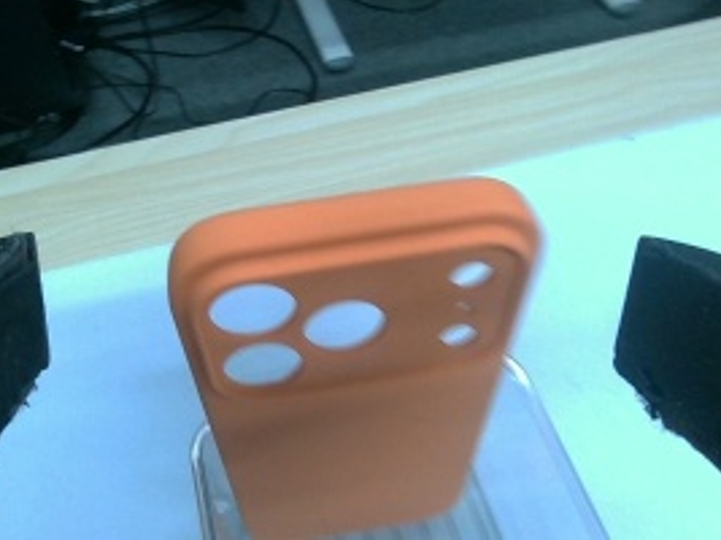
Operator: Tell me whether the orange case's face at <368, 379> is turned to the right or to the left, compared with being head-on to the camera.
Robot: Right
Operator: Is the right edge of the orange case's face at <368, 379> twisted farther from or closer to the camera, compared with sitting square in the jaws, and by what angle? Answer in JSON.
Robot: {"direction": "farther", "degrees": 7}
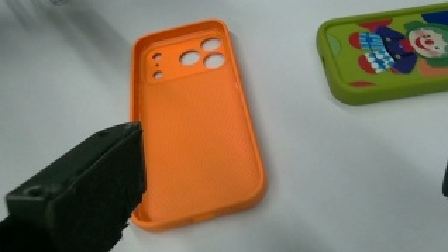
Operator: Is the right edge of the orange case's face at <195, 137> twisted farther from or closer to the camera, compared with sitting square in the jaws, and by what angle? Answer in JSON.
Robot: {"direction": "closer", "degrees": 7}
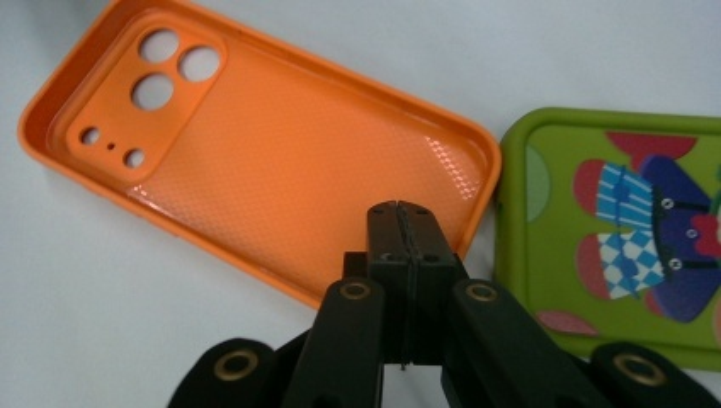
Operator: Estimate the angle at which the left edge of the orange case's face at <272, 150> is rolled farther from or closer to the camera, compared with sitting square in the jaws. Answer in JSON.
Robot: {"direction": "farther", "degrees": 4}
